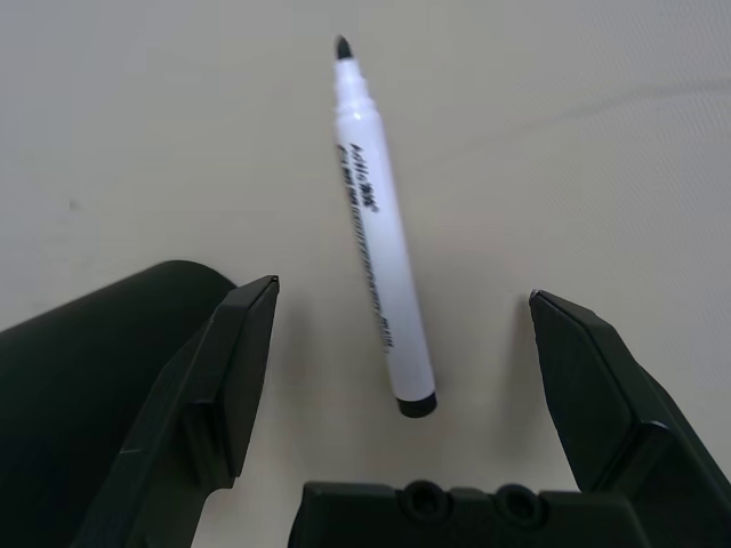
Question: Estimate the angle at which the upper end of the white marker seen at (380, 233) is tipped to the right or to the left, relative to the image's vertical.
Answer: 12° to the left

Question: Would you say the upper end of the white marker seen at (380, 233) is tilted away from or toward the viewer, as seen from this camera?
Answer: toward the viewer

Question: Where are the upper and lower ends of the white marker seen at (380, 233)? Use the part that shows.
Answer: (338, 37) and (419, 417)

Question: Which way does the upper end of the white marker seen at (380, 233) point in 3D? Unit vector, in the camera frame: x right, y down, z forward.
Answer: [-0.21, -0.93, -0.31]

